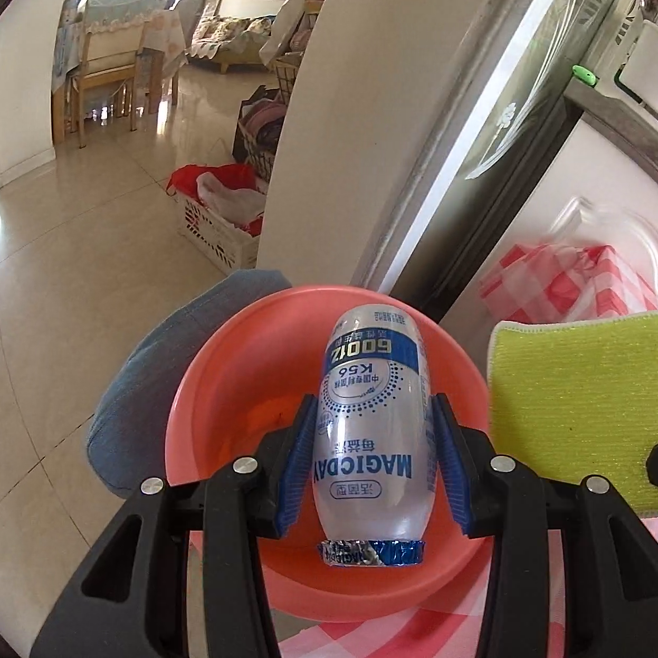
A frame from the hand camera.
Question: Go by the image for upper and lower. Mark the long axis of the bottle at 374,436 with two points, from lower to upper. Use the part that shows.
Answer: 374,566 and 375,304

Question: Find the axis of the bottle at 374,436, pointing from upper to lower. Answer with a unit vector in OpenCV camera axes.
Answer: x=-0.09, y=0.82, z=-0.56

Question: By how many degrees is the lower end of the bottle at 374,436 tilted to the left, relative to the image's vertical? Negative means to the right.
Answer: 0

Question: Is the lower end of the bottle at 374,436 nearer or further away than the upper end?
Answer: Nearer

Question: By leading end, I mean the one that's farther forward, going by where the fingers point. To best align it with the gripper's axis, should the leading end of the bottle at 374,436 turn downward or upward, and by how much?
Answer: Turn it 39° down

